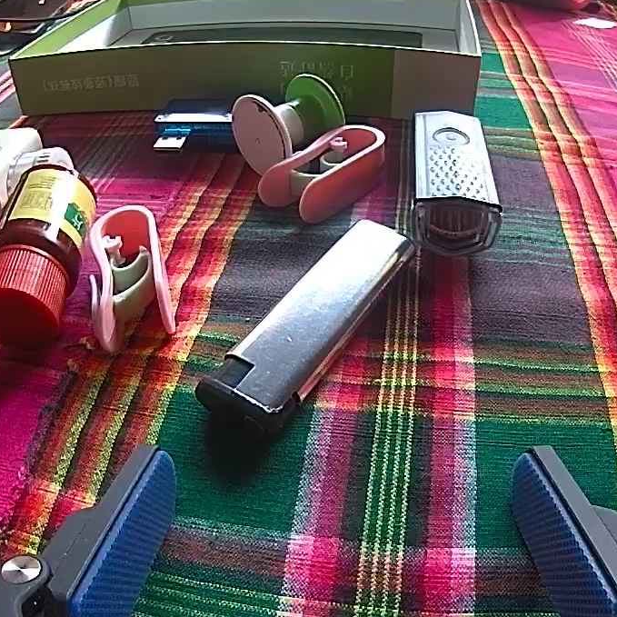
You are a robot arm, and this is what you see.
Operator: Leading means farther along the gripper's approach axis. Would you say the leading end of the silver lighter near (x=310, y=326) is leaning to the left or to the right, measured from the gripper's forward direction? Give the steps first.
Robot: Ends: upper (x=397, y=225); lower (x=224, y=426)
Axis, lower to upper (right, down, forward): x=0.54, y=-0.60, z=0.59
Fingers: x=0.05, y=-0.25, z=0.97
Result: To the right
